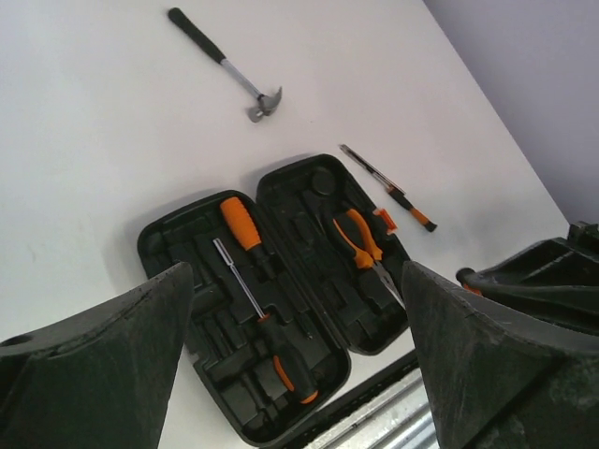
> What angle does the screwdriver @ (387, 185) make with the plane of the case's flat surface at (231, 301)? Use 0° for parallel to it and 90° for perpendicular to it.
0°
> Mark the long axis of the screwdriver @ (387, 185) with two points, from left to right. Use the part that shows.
(341, 142) and (434, 230)
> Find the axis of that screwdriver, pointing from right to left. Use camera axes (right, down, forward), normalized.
x=-0.73, y=-0.69, z=0.02
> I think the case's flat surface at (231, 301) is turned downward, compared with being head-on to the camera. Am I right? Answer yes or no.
no
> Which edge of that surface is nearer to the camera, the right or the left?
left
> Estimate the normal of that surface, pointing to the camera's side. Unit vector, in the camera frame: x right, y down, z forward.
x=0.35, y=-0.38, z=-0.85
